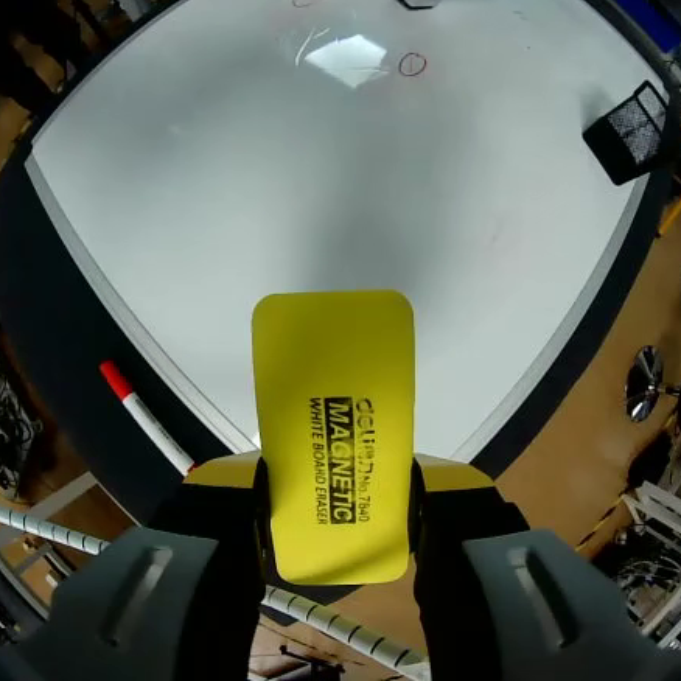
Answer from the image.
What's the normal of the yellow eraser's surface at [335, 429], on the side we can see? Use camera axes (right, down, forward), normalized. [0.01, -0.04, -1.00]
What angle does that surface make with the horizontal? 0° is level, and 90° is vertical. 7°
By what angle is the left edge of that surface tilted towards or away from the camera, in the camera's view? 0°
